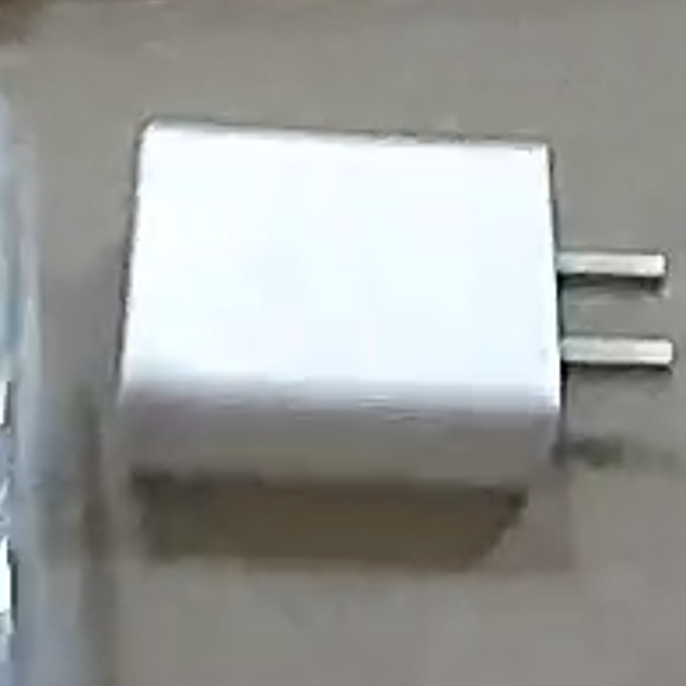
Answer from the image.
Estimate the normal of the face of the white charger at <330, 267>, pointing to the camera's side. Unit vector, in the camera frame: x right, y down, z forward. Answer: x=0.10, y=-0.50, z=-0.86
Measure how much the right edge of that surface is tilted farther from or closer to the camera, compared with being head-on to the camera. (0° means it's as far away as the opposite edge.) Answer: 6 degrees farther from the camera
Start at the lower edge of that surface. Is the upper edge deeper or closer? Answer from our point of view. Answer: Deeper
